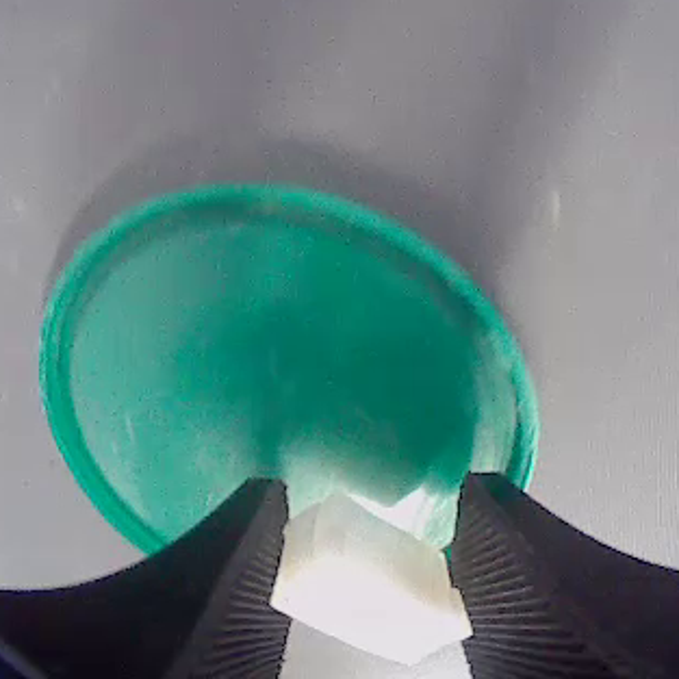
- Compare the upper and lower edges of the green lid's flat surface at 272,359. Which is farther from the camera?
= Lower.
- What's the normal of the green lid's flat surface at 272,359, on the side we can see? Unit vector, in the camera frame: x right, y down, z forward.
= (-0.06, 0.30, -0.95)
